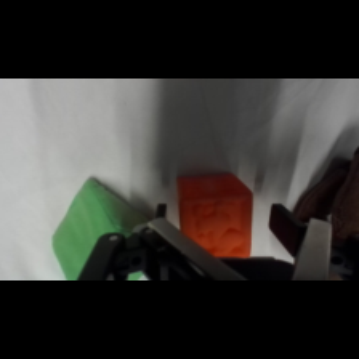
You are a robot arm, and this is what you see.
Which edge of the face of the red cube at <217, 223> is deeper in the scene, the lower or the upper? The lower edge
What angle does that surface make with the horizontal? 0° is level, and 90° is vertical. 0°
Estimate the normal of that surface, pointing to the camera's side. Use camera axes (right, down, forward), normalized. (0.03, 0.26, -0.97)
